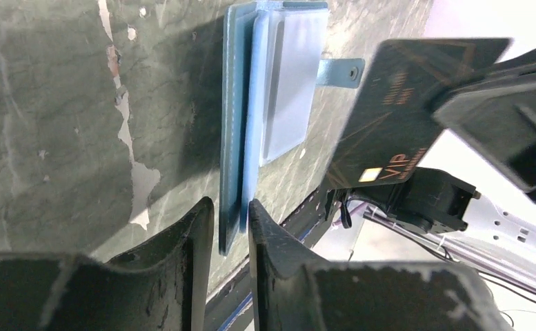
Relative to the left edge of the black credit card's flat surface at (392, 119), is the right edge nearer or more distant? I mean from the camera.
more distant
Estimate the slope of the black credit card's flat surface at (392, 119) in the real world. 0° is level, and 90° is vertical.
47°
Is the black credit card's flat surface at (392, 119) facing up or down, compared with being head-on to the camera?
down
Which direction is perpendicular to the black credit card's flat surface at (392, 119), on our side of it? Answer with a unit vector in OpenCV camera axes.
x=0.14, y=0.73, z=-0.67
